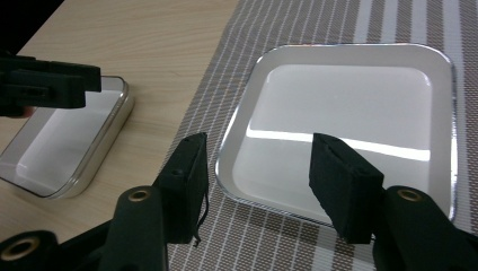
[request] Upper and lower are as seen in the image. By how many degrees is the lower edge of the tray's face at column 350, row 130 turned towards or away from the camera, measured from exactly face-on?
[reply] towards by 29°
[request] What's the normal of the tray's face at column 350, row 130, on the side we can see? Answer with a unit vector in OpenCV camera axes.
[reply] x=-0.34, y=-0.47, z=-0.82
